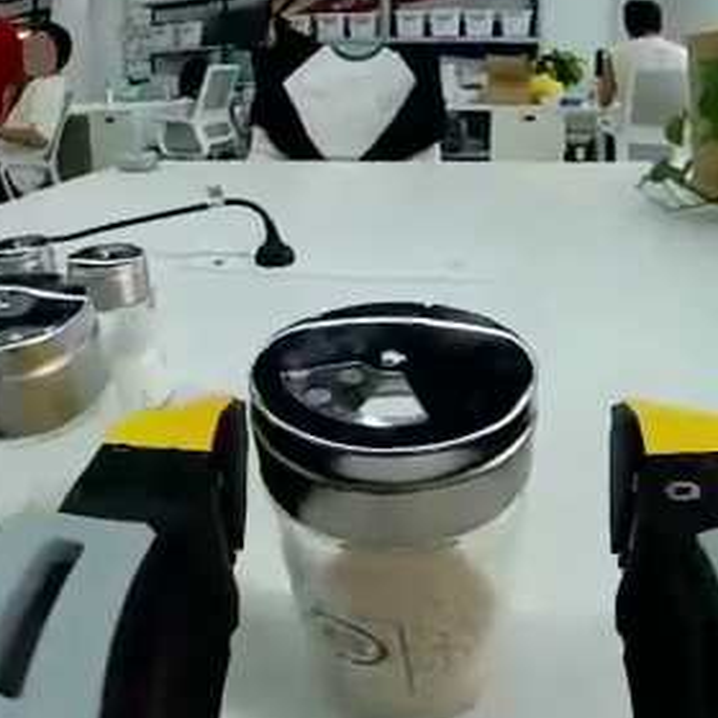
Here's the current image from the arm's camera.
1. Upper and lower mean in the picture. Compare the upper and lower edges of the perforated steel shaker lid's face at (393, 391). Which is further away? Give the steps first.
Normal (right, down, forward): (-0.04, -0.85, -0.53)
Result: The upper edge
